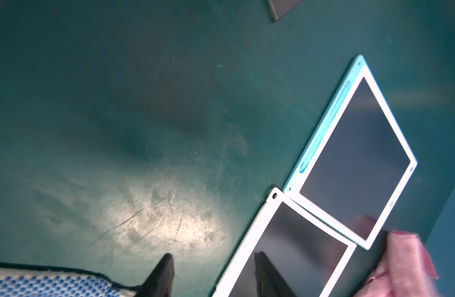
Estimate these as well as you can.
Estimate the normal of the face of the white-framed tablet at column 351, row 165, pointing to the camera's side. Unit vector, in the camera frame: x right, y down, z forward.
x=0.42, y=0.22, z=-0.88
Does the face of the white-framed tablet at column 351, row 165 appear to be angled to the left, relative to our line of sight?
no
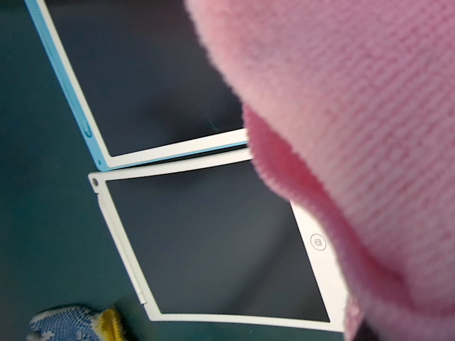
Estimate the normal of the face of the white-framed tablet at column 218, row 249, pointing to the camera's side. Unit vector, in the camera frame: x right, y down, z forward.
x=-0.69, y=0.41, z=-0.60
